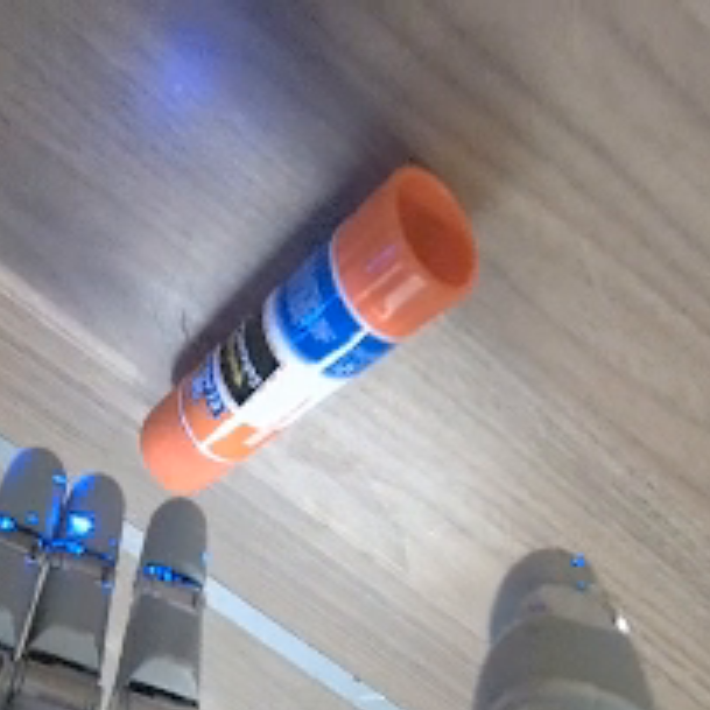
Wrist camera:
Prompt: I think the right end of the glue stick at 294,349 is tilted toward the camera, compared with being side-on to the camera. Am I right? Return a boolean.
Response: true

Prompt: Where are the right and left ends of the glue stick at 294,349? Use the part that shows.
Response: 459,202 and 152,476

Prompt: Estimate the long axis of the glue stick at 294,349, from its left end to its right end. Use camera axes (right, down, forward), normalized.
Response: [0.68, -0.48, -0.55]

